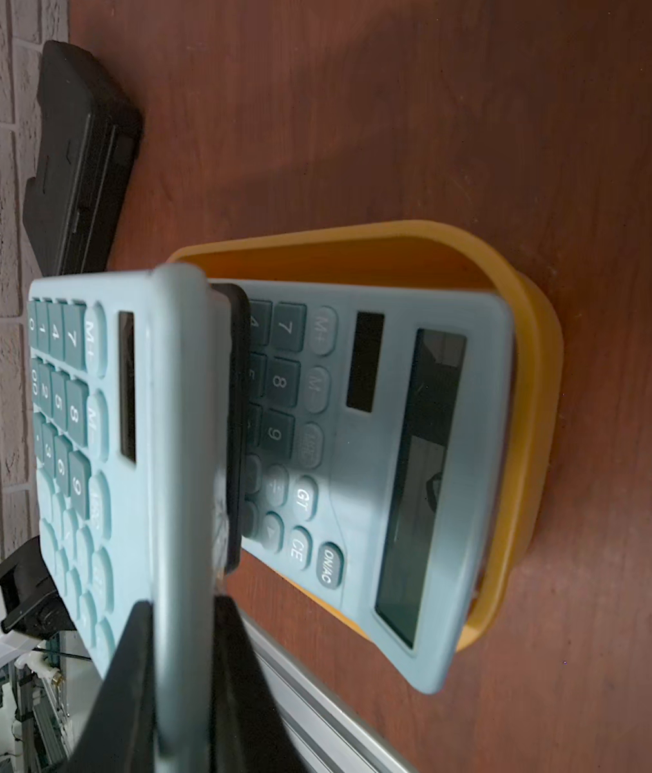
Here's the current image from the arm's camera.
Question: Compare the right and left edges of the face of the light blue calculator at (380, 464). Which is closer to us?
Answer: right

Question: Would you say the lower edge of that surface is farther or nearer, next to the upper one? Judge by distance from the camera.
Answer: farther

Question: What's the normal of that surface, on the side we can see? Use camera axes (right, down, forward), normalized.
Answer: (-0.47, 0.07, -0.88)

